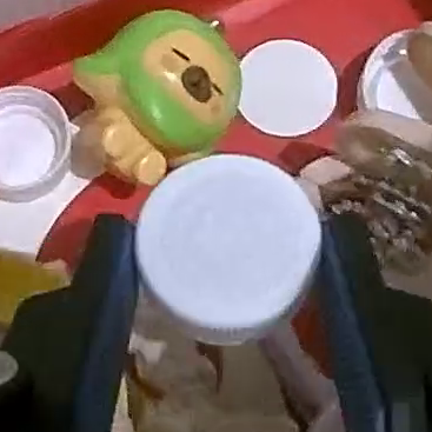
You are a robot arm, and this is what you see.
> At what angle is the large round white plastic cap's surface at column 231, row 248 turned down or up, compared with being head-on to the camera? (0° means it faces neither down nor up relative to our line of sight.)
up by 20 degrees
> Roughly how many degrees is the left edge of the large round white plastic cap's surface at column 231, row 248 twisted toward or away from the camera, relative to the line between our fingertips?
away from the camera by 1 degree
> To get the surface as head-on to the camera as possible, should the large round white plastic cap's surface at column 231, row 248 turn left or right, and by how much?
0 degrees
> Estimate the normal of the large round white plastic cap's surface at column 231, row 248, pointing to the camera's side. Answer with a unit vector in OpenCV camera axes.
(-0.02, -0.39, -0.92)
